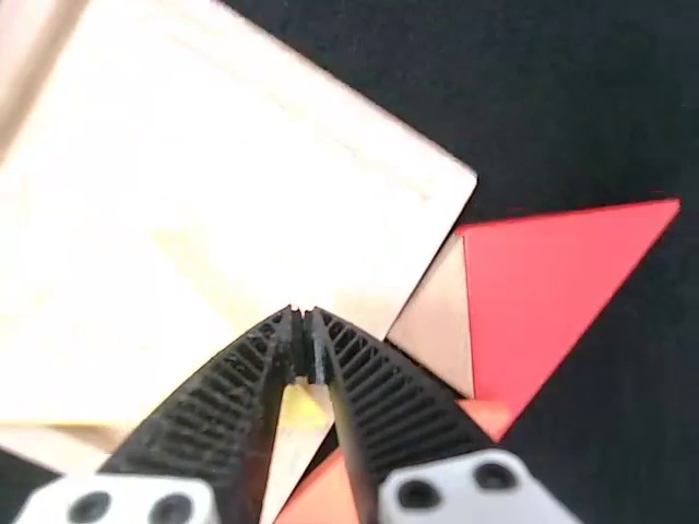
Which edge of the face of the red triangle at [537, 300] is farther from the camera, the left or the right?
the right edge
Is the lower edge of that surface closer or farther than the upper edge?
farther
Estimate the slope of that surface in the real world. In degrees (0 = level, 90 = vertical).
4°
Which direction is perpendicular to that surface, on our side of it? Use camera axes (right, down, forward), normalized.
(0.10, 0.15, -0.98)
